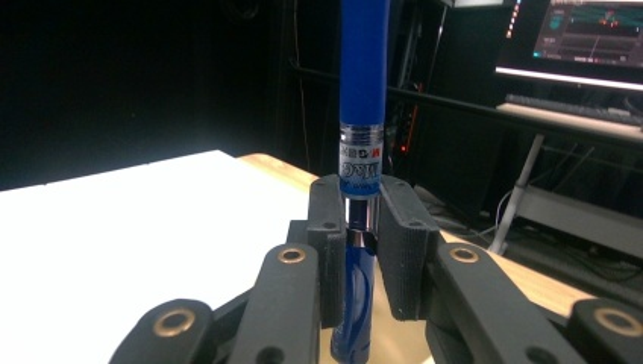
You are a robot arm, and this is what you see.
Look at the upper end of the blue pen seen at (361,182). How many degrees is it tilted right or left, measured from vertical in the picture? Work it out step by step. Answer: Ends: upper (367,0); lower (354,363)
Result: 2° right
